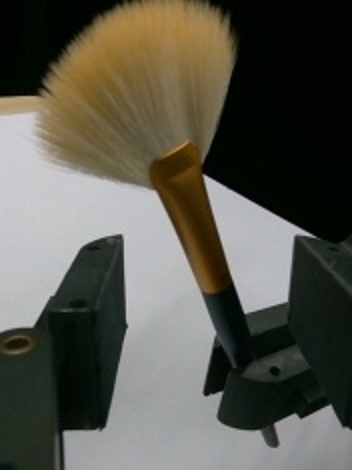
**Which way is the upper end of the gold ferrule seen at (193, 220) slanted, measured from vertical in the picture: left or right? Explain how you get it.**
Ends: upper (167, 148); lower (220, 291)
Result: Left

